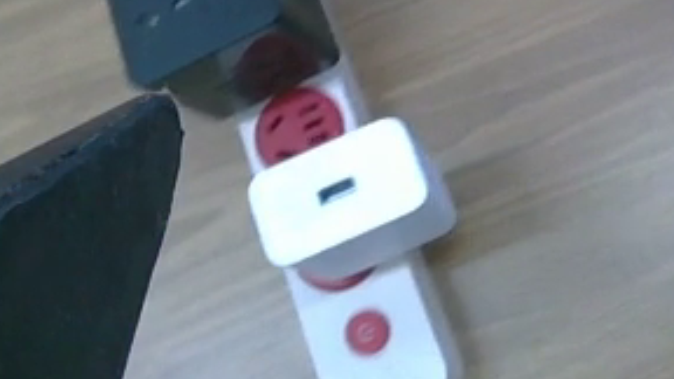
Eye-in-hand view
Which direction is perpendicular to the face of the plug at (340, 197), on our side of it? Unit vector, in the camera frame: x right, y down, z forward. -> (-0.29, -0.16, -0.94)
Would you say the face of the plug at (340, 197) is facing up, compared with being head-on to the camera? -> Yes
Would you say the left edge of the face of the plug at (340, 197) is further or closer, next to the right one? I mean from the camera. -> Further
